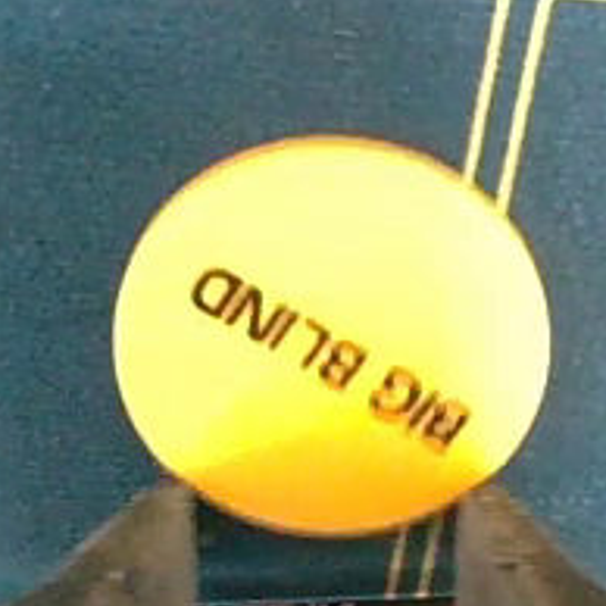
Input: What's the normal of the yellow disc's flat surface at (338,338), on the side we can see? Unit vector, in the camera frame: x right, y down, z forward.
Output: [-0.05, 0.39, -0.92]
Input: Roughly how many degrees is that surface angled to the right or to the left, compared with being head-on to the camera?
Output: 2 degrees left
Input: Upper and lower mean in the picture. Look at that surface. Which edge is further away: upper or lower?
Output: lower
